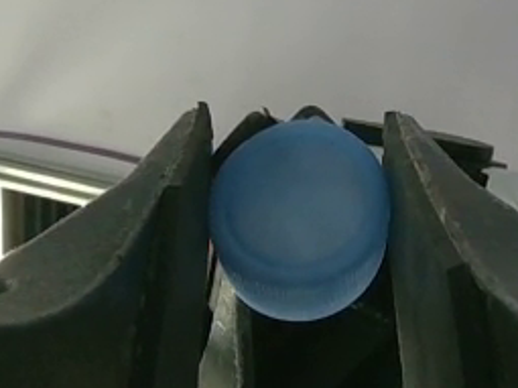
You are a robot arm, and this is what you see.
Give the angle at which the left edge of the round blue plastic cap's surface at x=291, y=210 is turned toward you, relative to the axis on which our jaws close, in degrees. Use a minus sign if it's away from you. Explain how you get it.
Normal (right, down, forward): (-0.12, -0.32, -0.94)
Line between the fingertips: (1.00, 0.00, -0.06)
Result: -3
